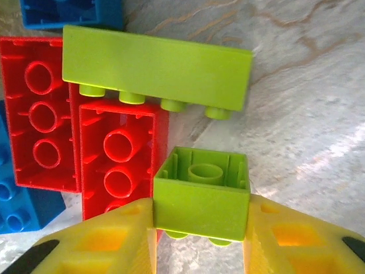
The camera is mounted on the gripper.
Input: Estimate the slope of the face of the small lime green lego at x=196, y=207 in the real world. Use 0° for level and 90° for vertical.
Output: 5 degrees.
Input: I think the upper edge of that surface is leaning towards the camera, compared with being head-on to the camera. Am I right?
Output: Yes.
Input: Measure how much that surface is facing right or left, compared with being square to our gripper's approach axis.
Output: 6 degrees left.
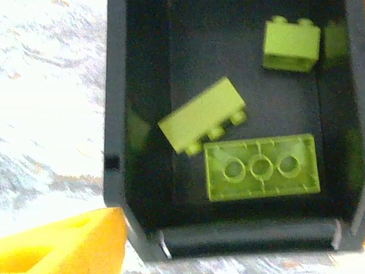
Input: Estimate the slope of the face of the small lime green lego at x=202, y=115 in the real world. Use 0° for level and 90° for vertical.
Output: 3 degrees.
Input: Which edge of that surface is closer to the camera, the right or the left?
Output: Right.
